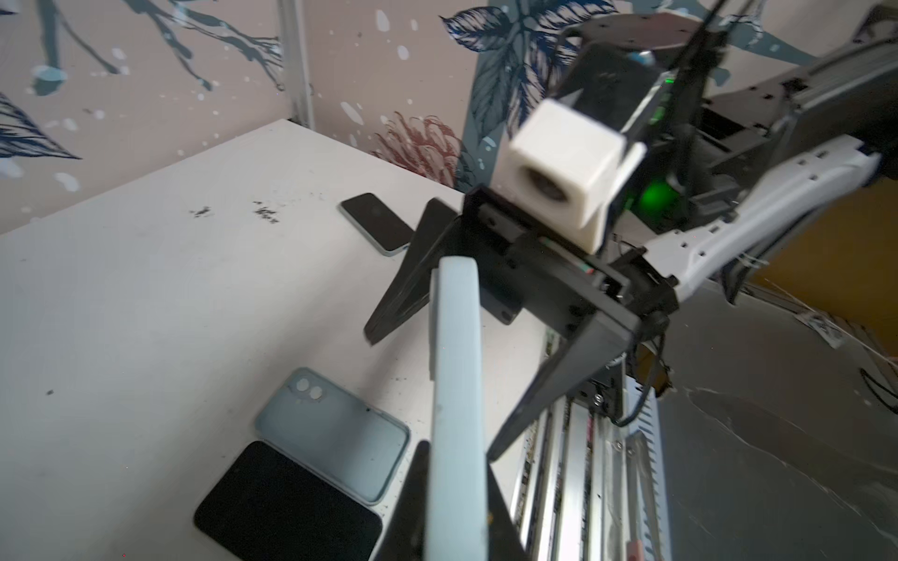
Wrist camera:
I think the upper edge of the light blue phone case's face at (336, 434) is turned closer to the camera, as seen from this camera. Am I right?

no

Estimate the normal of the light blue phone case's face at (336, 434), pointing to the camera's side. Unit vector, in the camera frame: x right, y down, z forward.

x=0.20, y=-0.68, z=-0.71

